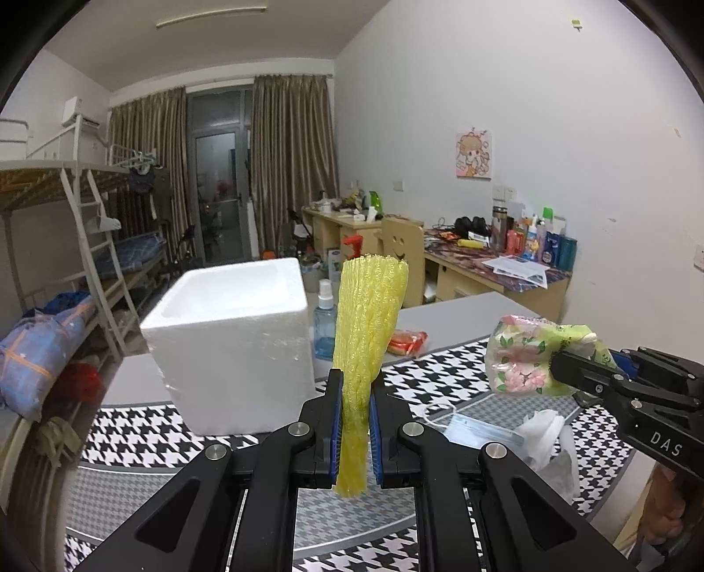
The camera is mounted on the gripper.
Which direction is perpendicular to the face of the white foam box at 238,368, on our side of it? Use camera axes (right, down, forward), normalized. [0.24, 0.35, -0.90]
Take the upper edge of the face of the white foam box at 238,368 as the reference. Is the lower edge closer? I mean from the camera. no
